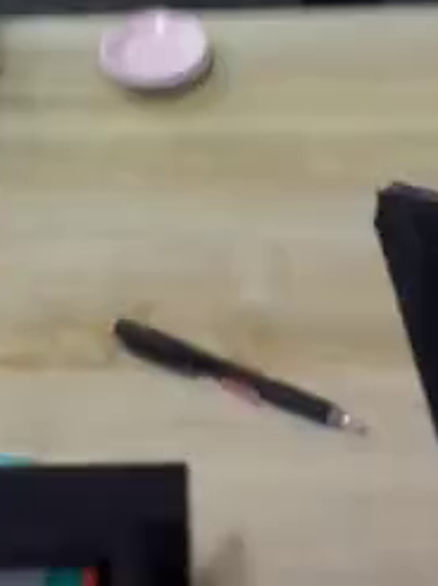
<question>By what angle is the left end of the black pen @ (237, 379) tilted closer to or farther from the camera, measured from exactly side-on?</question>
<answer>farther by 12°</answer>
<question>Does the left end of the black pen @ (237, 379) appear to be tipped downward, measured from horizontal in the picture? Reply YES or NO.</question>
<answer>NO</answer>
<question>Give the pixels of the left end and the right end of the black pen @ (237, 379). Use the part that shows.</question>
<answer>(113, 330) and (368, 429)</answer>
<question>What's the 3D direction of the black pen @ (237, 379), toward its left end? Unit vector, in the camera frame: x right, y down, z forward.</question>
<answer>[-0.91, -0.32, 0.26]</answer>
